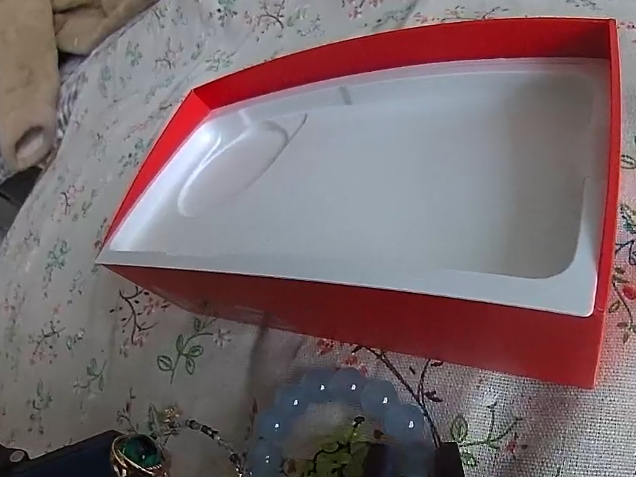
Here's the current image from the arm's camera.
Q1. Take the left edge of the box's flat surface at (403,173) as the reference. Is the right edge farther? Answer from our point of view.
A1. No.

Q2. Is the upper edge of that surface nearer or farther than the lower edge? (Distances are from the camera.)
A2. Farther.

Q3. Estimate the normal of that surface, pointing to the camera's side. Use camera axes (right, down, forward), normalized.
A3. [-0.54, -0.55, -0.64]

